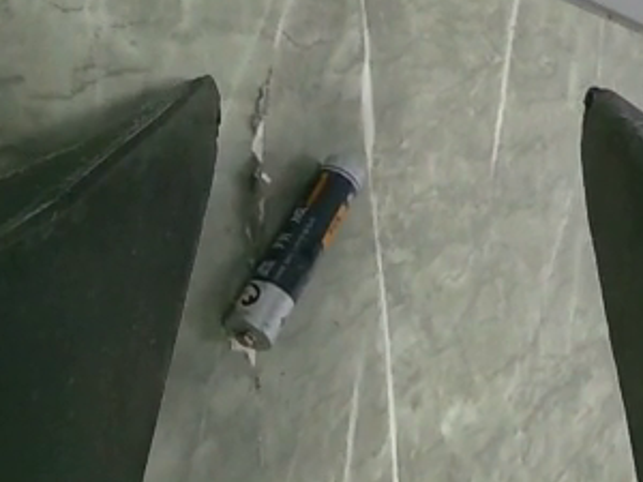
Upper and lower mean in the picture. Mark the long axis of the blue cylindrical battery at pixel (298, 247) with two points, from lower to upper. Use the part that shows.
(241, 344) and (351, 157)

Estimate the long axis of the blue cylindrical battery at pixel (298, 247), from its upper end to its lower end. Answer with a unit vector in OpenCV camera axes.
(-0.43, 0.76, -0.49)

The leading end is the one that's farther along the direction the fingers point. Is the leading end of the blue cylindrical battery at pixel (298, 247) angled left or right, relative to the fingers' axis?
Right

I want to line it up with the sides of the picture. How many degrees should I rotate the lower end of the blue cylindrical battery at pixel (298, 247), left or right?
Turn it right by 30°

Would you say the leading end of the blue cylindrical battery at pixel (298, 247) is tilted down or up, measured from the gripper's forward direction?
Down

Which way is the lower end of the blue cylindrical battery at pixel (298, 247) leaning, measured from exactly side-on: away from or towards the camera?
Towards

